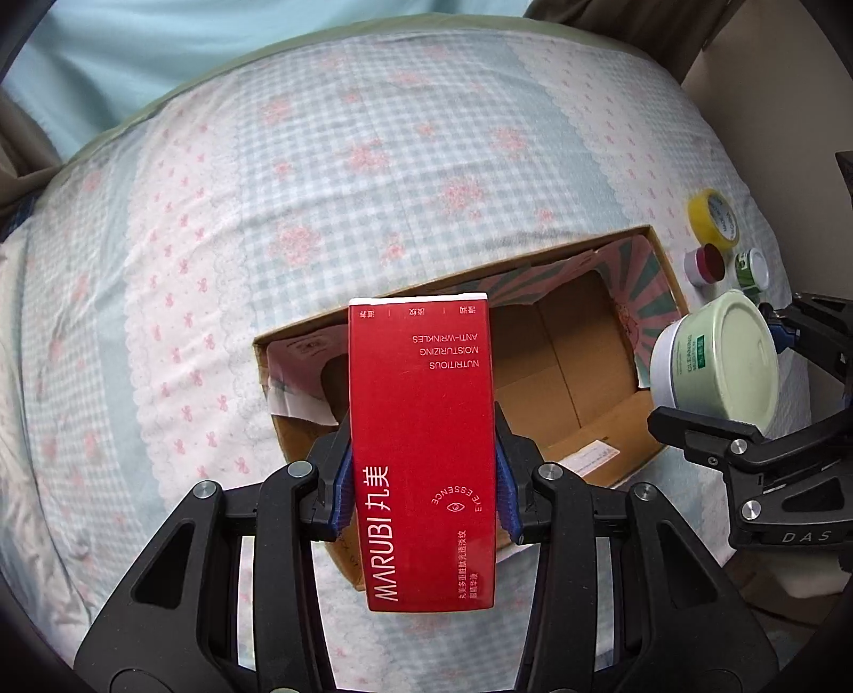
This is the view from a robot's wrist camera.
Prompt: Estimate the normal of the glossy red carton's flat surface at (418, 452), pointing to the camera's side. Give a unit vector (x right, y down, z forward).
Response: x=-0.01, y=-0.12, z=-0.99

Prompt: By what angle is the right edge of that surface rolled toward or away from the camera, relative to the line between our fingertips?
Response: 1° toward the camera

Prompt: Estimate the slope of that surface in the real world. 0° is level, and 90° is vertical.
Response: 5°

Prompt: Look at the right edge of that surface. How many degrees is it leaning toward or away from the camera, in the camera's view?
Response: 2° toward the camera

